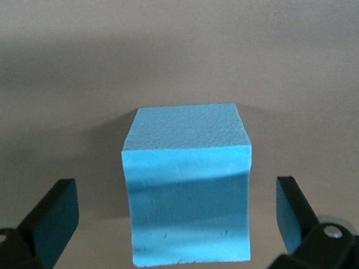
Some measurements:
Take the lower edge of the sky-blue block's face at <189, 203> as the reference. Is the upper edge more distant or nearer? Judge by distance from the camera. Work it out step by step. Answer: Normal (right, down, forward): [-0.04, 0.35, -0.93]
Result: nearer
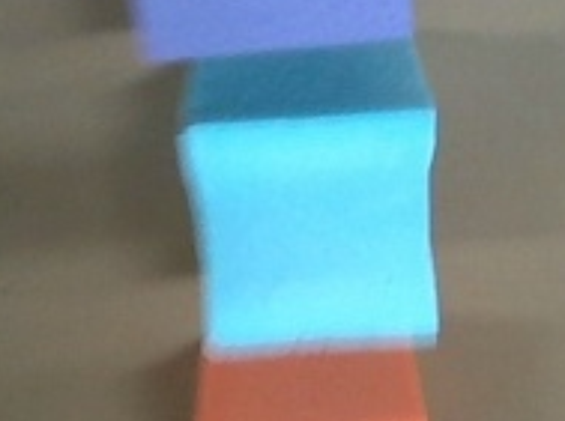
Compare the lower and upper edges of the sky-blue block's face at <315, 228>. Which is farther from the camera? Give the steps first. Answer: Normal (right, down, forward): [0.00, 0.42, -0.91]
Result: lower
